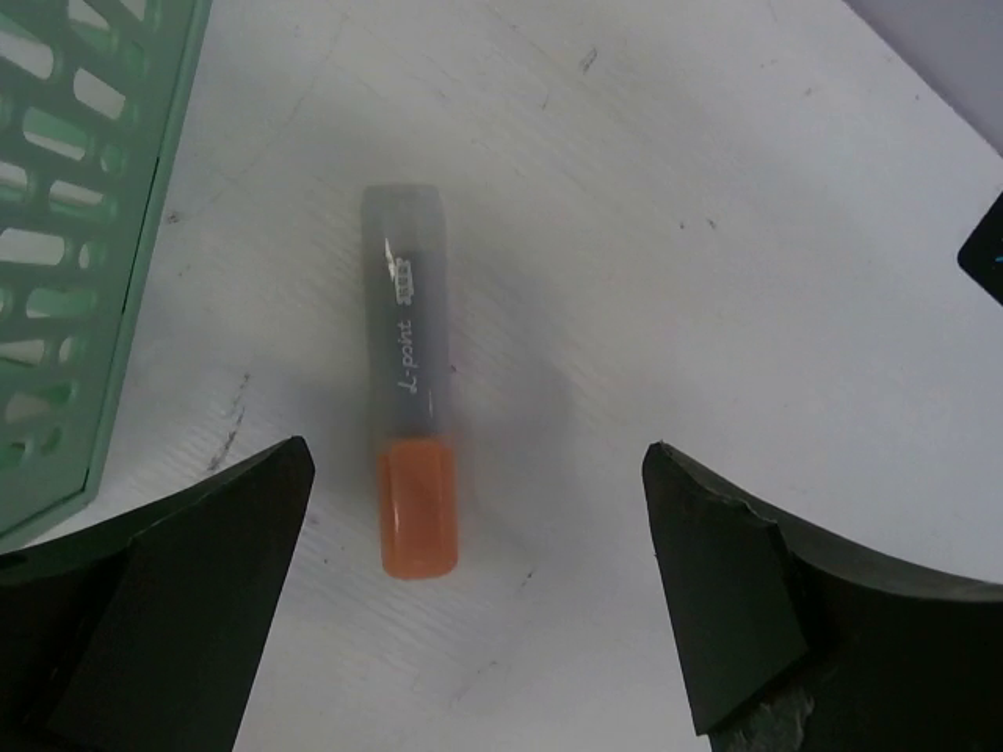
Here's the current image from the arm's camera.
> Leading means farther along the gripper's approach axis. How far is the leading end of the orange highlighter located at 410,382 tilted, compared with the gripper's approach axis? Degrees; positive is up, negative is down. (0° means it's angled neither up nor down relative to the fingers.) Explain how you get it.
Ends: upper 400,185; lower 421,578
Axis, lower to upper (right, down, forward): x=-0.05, y=-1.00, z=0.00
Fingers: x=0.01, y=-0.77, z=0.64
Result: 40
